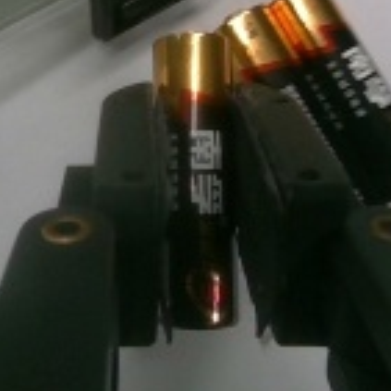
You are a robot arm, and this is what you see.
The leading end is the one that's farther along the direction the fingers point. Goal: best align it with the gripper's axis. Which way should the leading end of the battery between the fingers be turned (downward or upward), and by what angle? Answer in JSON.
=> {"turn": "down", "degrees": 63}
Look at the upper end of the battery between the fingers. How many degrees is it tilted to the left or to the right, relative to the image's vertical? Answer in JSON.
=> {"direction": "left", "degrees": 3}
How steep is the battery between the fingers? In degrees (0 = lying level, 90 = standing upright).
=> 3°
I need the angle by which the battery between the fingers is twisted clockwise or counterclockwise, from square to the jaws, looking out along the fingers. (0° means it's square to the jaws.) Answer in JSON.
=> {"direction": "CCW", "degrees": 2}
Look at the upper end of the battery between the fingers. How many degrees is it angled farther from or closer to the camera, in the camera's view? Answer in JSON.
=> {"direction": "farther", "degrees": 2}
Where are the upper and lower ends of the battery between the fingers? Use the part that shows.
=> 189,34 and 205,328
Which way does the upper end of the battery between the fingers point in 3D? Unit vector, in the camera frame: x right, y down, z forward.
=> x=-0.05, y=-1.00, z=0.00
